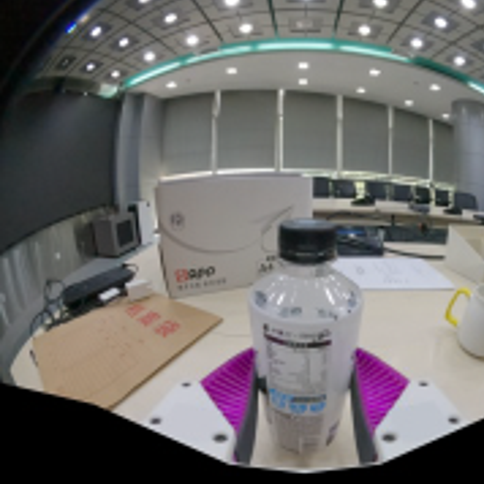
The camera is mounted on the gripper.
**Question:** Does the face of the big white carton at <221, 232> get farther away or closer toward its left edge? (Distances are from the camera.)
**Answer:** closer

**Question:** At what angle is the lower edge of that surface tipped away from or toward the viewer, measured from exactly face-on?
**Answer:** away from the viewer by 13°

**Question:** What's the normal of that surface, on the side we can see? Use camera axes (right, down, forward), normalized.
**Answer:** x=0.24, y=0.26, z=-0.94

